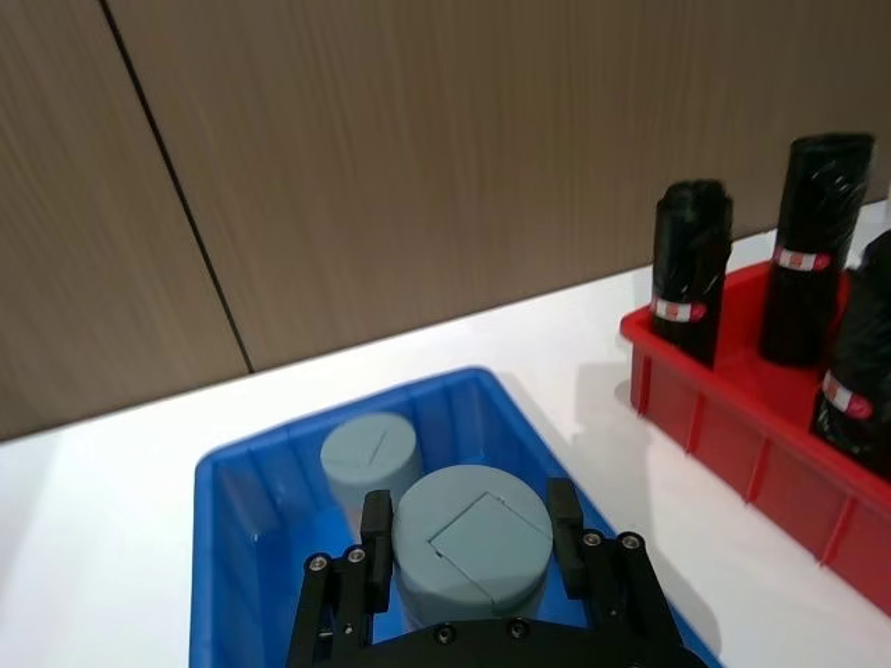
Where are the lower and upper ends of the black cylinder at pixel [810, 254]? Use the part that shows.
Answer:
[784, 365] and [838, 134]
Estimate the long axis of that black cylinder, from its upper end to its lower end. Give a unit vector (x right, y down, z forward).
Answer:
x=0.14, y=0.83, z=0.54
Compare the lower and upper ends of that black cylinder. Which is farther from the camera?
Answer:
lower
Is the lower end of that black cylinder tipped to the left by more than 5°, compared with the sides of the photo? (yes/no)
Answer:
yes
